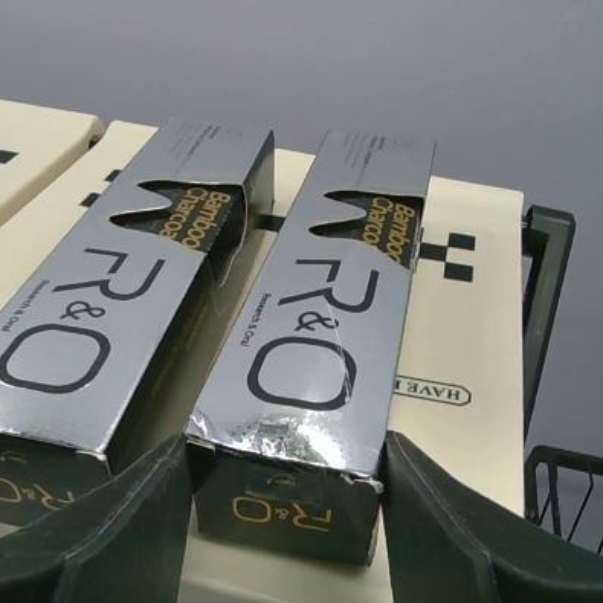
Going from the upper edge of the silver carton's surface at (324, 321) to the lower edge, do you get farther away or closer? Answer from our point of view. closer
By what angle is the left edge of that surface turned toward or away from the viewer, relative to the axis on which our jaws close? 2 degrees toward
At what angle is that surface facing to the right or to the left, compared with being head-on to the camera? 7 degrees right
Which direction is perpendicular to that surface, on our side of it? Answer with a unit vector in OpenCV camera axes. x=0.05, y=-0.80, z=-0.60
